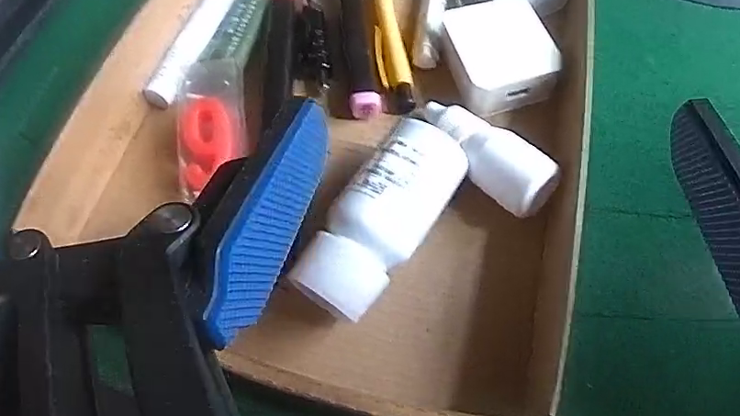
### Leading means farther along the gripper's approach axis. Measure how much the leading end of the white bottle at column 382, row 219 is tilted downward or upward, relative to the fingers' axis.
upward by 26 deg

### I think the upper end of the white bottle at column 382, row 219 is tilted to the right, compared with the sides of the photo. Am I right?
yes

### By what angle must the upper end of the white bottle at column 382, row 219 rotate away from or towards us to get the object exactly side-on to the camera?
turn it towards us by 14 deg

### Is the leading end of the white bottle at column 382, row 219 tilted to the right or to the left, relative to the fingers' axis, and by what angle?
to the right by 31 deg

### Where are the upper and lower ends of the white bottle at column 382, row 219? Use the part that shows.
column 444, row 131 and column 319, row 305

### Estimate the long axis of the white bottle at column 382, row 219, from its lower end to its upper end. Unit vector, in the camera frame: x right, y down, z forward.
(0.57, -0.79, 0.24)

